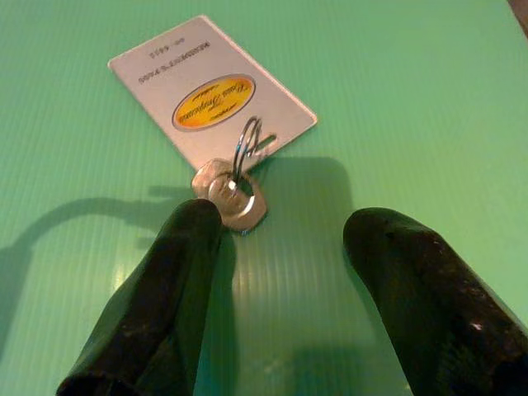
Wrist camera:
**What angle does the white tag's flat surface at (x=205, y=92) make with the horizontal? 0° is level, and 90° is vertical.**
2°

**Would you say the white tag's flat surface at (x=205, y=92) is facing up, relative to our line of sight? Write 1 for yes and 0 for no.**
1

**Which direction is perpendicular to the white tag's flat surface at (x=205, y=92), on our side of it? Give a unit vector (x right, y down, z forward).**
[-0.02, -0.45, -0.89]

